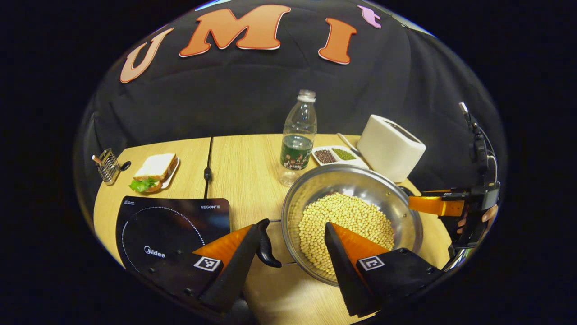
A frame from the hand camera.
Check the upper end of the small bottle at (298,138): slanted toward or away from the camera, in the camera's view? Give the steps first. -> Ends: upper (308,90); lower (288,186)
Axis, lower to upper (right, down, forward): (0.14, -0.86, -0.49)
Result: Toward.
